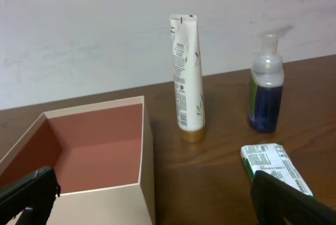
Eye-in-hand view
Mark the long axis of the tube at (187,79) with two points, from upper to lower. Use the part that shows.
(183,12) and (192,141)
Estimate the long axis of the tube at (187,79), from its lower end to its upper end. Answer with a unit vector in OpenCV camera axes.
x=-0.11, y=-0.88, z=-0.46
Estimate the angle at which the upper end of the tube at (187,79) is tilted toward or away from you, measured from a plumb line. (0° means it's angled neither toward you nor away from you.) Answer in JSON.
{"direction": "away", "degrees": 5}
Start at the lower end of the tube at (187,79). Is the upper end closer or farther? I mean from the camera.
Closer
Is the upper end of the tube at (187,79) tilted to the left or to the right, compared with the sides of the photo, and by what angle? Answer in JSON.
{"direction": "left", "degrees": 4}
